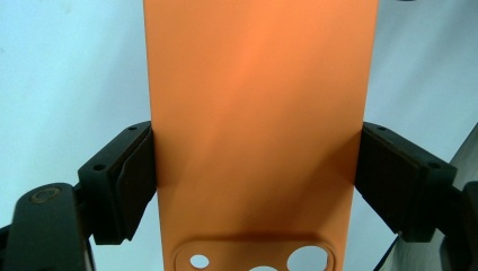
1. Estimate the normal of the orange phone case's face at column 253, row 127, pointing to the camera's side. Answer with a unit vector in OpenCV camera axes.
x=0.01, y=0.24, z=-0.97
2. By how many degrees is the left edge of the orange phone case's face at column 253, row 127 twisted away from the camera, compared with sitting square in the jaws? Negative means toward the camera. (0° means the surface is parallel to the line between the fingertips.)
-1
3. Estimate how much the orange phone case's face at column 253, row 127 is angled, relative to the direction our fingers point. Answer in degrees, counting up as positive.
3
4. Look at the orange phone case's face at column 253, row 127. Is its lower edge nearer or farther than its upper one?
farther
